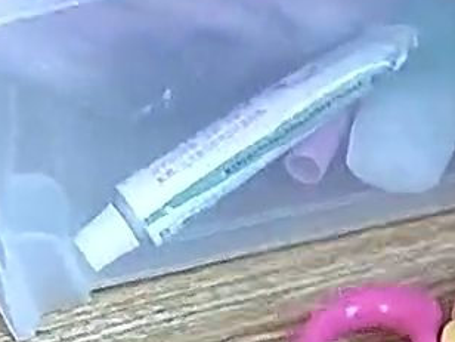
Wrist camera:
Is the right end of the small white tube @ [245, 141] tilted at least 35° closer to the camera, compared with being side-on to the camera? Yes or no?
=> No.
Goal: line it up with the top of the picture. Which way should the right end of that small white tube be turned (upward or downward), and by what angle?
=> Turn it downward by 34°.
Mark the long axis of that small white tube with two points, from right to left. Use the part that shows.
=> [415, 30] and [81, 259]
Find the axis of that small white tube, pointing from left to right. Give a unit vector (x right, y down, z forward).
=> x=0.78, y=-0.53, z=-0.33
